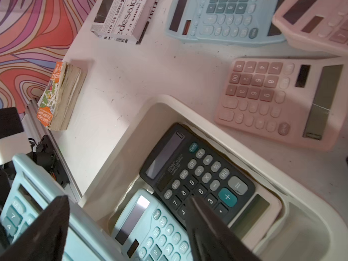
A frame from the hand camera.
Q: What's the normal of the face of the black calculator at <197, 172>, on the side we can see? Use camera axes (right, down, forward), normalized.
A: x=-0.29, y=-0.12, z=-0.95
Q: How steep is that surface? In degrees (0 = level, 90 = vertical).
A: 2°.
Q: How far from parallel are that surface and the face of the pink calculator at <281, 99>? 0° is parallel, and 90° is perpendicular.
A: 10°.
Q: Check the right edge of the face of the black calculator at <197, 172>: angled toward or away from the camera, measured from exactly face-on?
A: Toward.
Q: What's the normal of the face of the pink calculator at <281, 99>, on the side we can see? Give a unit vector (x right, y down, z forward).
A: x=-0.43, y=-0.18, z=-0.88
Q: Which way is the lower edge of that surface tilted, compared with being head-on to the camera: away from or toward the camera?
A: Toward.
